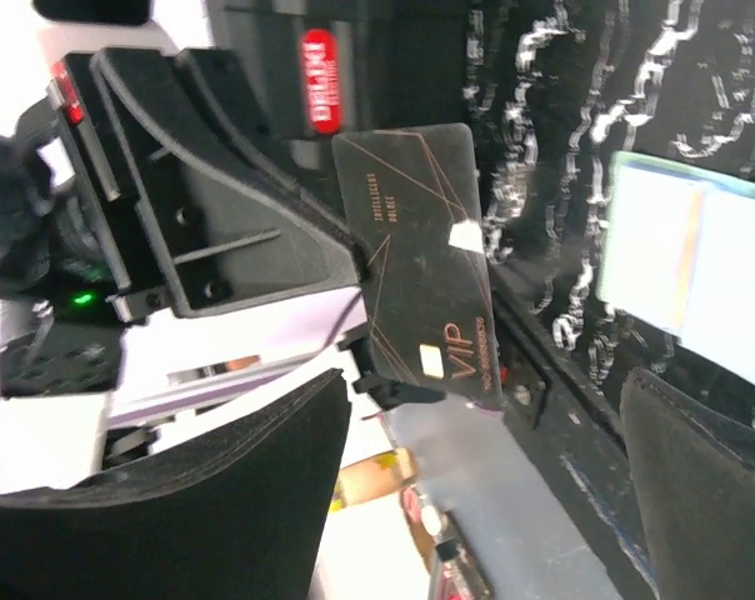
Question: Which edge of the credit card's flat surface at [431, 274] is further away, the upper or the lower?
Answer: lower

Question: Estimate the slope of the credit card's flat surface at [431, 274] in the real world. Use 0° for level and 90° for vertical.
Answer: 33°

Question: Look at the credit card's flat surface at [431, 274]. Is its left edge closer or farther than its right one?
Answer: farther

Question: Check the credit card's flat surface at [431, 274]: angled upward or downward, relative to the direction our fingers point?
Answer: up

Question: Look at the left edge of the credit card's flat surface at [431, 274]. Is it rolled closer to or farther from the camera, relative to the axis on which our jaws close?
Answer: farther

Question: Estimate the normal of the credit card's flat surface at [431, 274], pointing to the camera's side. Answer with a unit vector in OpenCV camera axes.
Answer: [-0.63, 0.25, -0.73]

